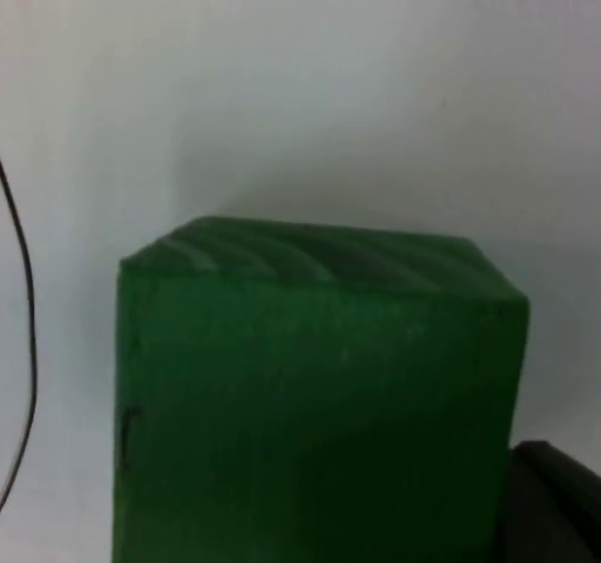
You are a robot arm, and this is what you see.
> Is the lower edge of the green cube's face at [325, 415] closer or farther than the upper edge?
farther
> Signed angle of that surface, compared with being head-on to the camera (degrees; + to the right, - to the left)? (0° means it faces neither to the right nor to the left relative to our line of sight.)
-5
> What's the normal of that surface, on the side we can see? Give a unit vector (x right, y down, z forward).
[-0.11, 0.18, -0.98]
